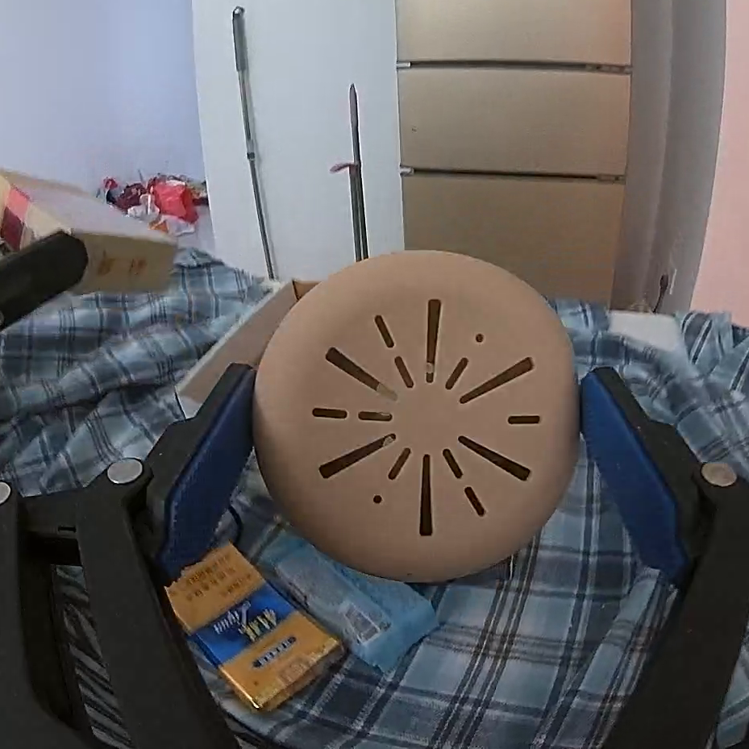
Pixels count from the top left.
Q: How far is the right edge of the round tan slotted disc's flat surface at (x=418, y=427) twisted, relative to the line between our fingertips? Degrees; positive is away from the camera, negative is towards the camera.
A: 4
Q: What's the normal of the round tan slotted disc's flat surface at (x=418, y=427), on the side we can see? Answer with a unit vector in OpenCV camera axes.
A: [0.00, -0.07, -1.00]
